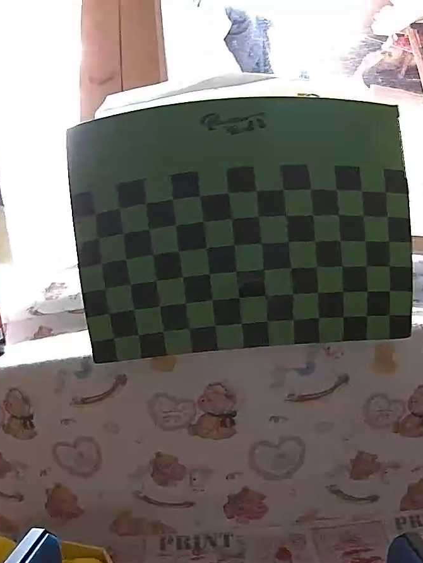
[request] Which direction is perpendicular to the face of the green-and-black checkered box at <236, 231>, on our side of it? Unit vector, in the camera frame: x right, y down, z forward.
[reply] [-0.02, 0.09, -1.00]
